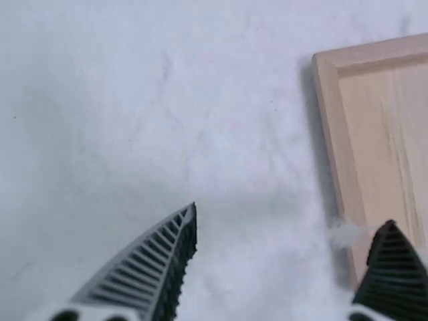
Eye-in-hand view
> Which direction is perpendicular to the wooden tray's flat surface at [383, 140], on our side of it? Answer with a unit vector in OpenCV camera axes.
(-0.12, -0.08, -0.99)
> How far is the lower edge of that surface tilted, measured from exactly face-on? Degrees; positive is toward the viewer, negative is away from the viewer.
8
